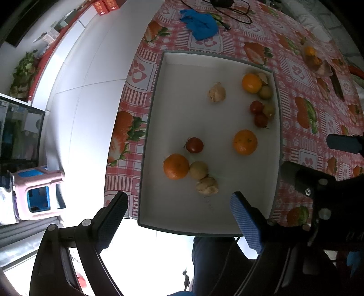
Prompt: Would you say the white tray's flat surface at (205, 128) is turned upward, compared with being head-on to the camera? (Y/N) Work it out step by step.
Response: Normal (right, down, forward): x=-0.03, y=-0.10, z=-0.99
Result: Y

